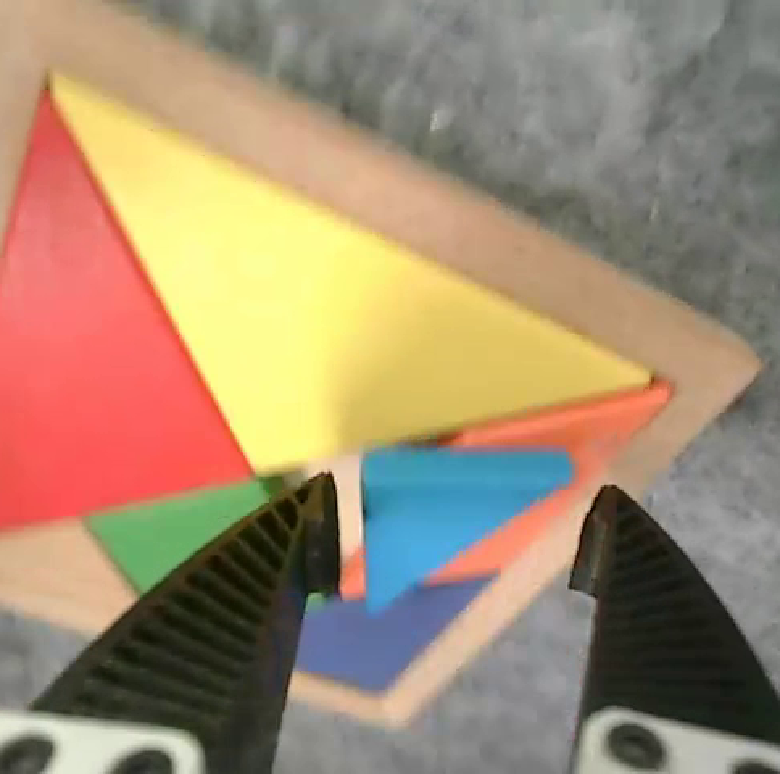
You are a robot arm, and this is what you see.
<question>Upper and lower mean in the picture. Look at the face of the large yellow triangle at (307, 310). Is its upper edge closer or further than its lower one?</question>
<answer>closer</answer>
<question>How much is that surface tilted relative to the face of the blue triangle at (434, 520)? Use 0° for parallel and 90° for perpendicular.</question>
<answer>10°</answer>
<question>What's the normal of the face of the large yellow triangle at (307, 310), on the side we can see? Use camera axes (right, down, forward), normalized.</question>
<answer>x=-0.04, y=0.55, z=-0.84</answer>
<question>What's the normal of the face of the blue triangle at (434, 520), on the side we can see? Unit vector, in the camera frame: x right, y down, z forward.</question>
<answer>x=0.05, y=0.66, z=-0.75</answer>
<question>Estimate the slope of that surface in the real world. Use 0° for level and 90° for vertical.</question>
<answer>9°</answer>
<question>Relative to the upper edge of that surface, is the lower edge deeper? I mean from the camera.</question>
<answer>yep</answer>
